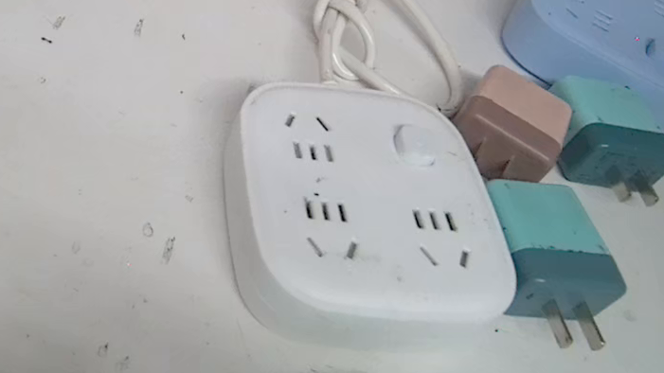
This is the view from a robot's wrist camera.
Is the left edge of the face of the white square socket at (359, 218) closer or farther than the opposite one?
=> closer
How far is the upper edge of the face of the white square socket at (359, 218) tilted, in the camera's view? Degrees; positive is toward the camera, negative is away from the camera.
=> -36
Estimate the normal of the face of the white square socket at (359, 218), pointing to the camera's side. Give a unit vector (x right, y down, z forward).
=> (0.36, -0.57, -0.74)
